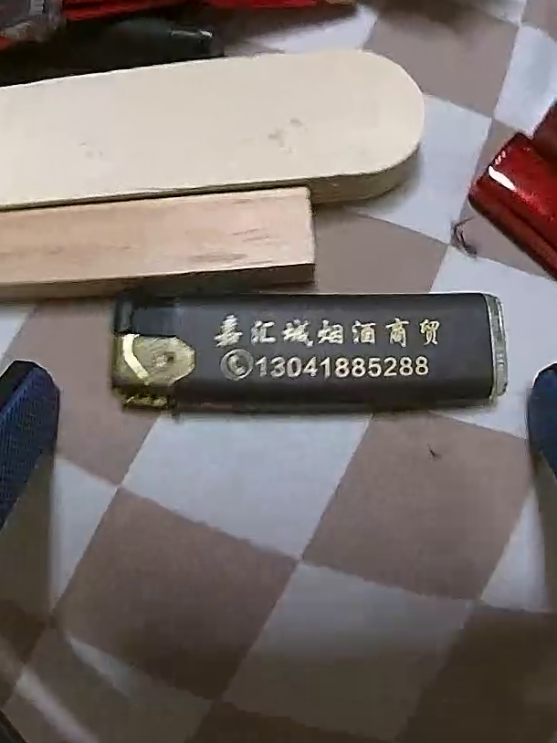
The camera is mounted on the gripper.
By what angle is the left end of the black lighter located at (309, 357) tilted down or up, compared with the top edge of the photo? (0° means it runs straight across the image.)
0 degrees.
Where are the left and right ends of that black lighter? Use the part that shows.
(111, 349) and (507, 352)
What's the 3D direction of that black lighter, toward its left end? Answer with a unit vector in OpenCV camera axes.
(-1.00, -0.02, 0.03)
